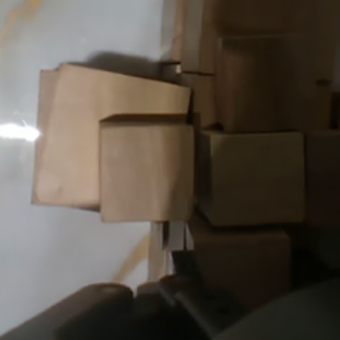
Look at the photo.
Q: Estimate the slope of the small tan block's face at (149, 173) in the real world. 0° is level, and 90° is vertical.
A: 13°
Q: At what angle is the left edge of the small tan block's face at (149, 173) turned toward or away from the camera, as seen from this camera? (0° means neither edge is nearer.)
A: away from the camera by 6°
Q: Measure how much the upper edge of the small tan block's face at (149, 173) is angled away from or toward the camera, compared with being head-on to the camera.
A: toward the camera by 17°
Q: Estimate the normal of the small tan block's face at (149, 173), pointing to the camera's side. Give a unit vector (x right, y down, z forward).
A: (-0.07, 0.29, -0.96)
